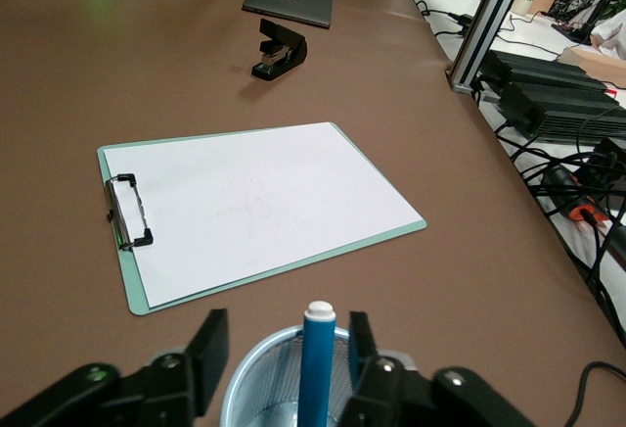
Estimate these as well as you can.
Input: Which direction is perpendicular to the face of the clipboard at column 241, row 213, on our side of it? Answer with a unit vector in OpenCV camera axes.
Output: [0.20, -0.71, -0.67]
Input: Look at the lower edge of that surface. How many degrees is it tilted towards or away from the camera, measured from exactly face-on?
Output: 46 deg towards
